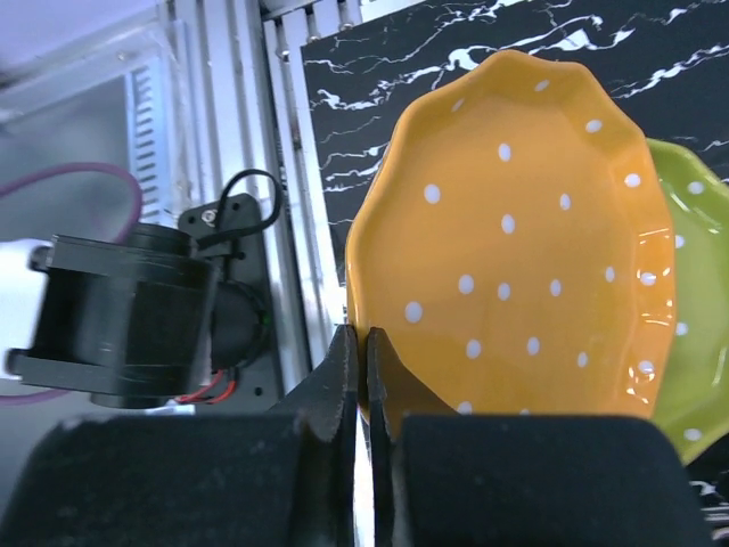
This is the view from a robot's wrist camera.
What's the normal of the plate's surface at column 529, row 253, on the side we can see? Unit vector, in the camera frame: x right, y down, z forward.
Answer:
[0.38, -0.04, -0.92]
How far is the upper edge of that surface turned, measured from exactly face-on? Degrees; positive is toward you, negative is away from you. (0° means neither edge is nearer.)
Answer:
-6
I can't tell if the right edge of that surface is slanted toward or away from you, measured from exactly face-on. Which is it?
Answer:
Away
